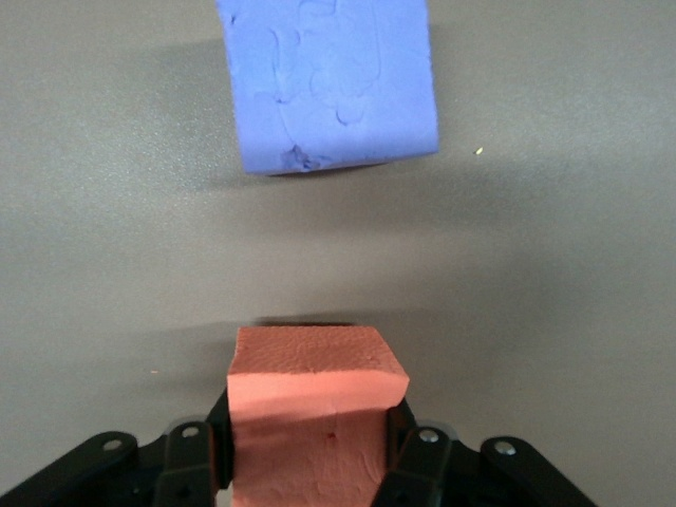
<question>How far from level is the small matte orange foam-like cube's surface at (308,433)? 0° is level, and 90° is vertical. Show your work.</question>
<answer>Normal (right, down, forward): [0.11, 0.09, -0.99]
Up: [0.08, 0.17, -0.98]
Result: 5°.</answer>
